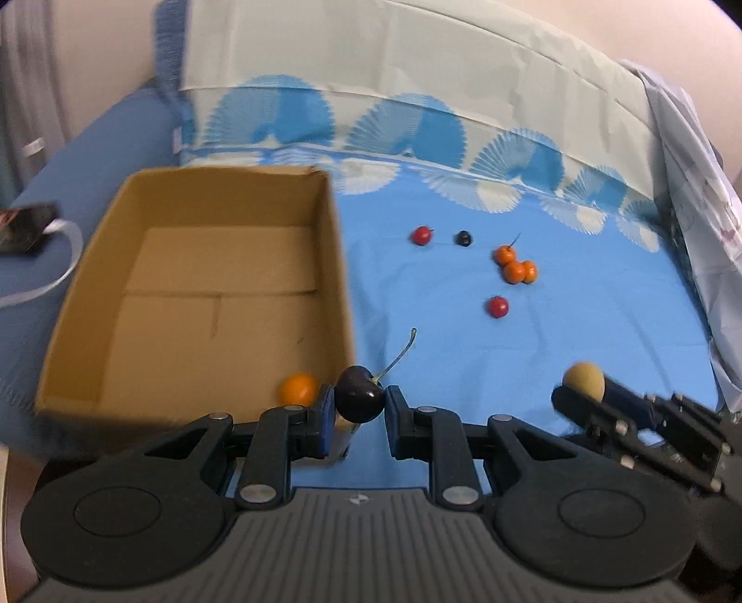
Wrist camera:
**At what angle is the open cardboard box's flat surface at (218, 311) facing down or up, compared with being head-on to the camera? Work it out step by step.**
Normal (right, down, forward): [0.21, -0.60, -0.77]
Result: up by 36°

